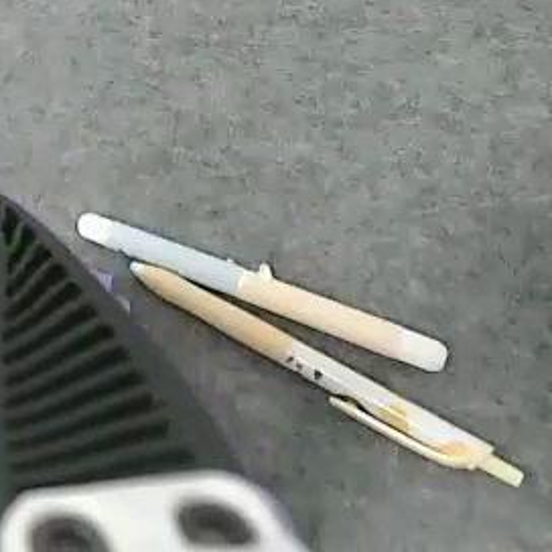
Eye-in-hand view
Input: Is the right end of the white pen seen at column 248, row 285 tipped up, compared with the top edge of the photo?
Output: no
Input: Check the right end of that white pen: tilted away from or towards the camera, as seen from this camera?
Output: towards
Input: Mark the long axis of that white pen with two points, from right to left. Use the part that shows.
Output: column 445, row 360 and column 78, row 220
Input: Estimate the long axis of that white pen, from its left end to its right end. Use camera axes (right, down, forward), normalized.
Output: x=0.93, y=0.33, z=-0.18
